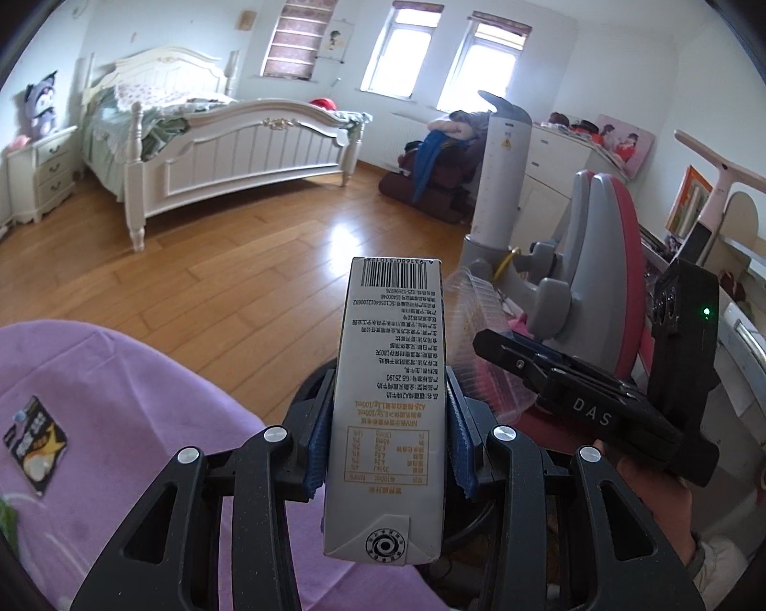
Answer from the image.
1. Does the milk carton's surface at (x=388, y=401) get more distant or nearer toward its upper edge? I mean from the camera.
more distant
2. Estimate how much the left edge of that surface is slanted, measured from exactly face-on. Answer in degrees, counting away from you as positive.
-1
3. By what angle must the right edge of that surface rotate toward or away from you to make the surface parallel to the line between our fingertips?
0°
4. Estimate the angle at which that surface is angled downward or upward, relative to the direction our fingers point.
43° upward
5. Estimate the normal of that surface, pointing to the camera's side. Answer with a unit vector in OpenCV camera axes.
(0.01, -0.48, -0.88)
